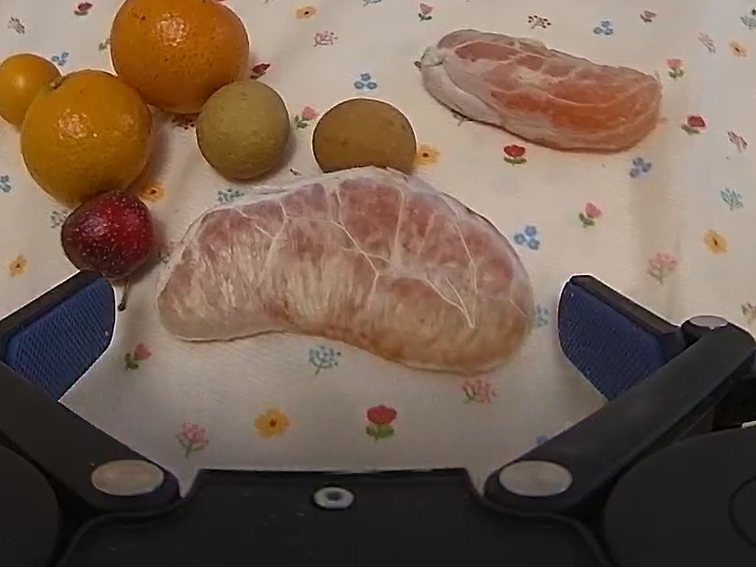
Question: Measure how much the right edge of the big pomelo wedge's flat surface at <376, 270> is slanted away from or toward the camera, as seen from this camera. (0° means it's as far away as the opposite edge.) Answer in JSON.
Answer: {"direction": "toward", "degrees": 7}

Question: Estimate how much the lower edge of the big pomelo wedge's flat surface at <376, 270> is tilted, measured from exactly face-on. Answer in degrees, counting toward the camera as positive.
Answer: 7

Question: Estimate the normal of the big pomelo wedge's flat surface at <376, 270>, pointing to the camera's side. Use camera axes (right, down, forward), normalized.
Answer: [-0.12, -0.10, -0.99]

